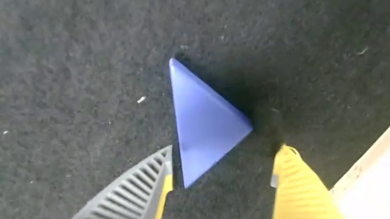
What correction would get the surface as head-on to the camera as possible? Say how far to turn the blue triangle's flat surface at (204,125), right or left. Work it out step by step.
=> Normal (right, down, forward): (0.02, 0.48, -0.88)
Result: turn it left by 3°
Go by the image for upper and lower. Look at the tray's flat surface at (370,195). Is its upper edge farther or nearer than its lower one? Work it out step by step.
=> Normal (right, down, forward): (0.01, 0.48, -0.88)
Result: nearer
